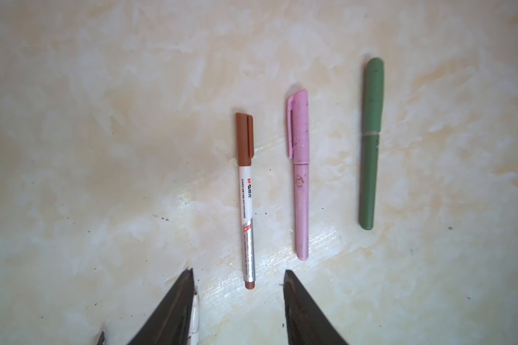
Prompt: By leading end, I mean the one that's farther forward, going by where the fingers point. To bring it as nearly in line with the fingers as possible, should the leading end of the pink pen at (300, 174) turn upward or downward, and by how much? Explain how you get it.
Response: Ends: upper (297, 90); lower (303, 260)
Axis, lower to upper (right, down, forward): (-0.06, -0.99, -0.10)
Fingers: (-0.11, -0.47, 0.88)
Result: turn it down by 68°

